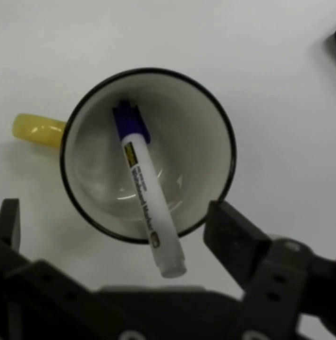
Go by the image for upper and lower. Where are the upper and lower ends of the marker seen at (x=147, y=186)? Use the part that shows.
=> (x=123, y=100) and (x=173, y=277)
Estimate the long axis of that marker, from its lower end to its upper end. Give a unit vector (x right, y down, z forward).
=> x=-0.25, y=-0.76, z=0.60
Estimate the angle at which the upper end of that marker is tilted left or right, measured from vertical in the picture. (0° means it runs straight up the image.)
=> 16° left.
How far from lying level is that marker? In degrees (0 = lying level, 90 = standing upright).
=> 45°.
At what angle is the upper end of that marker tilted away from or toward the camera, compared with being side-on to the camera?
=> 38° away.
